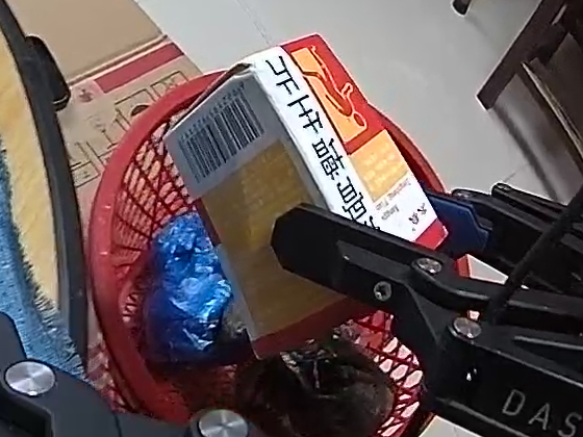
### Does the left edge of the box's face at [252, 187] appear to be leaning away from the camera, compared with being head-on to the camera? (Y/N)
Y

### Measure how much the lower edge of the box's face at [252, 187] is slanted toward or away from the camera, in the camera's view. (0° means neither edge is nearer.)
17 degrees away

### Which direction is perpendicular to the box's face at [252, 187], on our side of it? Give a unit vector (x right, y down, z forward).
[-0.48, 0.29, -0.83]

